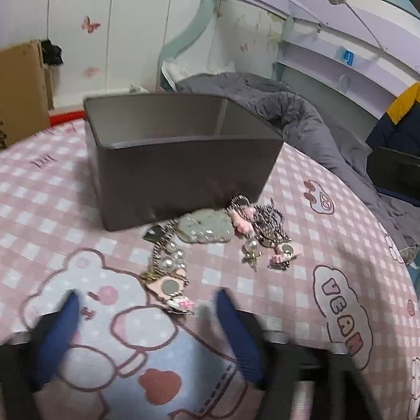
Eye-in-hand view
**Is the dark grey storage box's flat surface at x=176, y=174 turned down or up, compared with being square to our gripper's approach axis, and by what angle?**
Down by 36 degrees.

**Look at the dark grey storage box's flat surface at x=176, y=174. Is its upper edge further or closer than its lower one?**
Closer.

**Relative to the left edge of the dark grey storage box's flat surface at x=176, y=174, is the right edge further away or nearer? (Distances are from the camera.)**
Further away.

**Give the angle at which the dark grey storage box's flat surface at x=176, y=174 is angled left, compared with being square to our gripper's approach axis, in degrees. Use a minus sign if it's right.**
-22

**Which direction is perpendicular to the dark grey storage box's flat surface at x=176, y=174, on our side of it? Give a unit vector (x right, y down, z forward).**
x=0.47, y=0.68, z=-0.56

